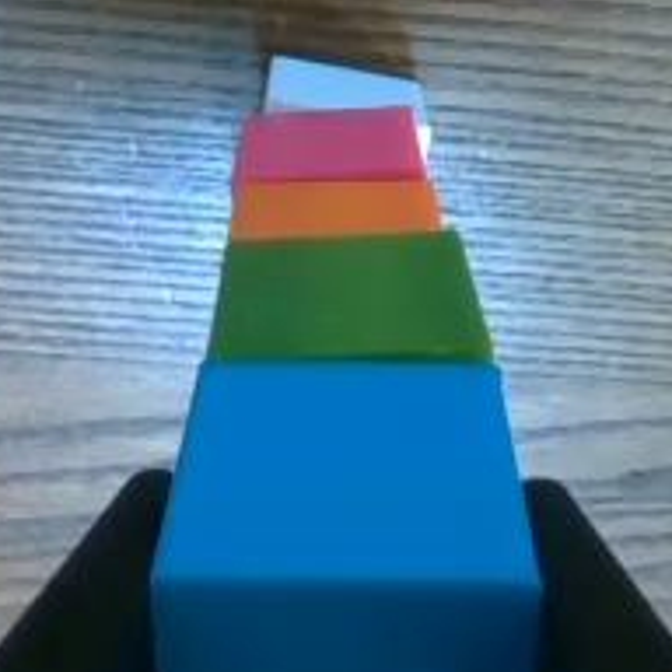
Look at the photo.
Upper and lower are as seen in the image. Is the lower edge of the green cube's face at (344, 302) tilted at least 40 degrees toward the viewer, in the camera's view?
yep
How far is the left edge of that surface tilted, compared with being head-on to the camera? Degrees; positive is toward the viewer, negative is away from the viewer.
1
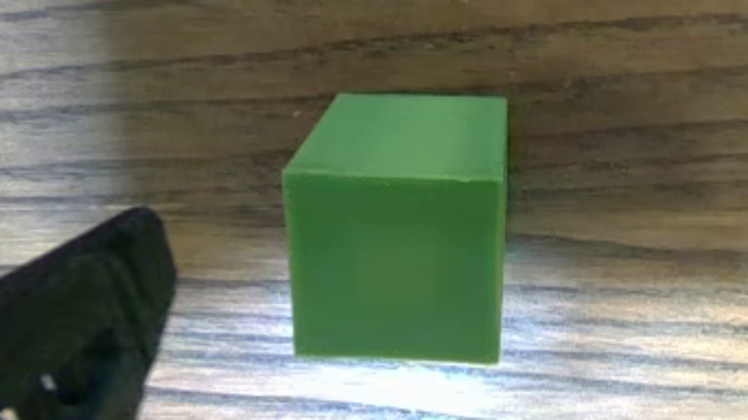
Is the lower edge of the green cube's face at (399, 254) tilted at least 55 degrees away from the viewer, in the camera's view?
nope
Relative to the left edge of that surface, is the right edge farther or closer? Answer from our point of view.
closer
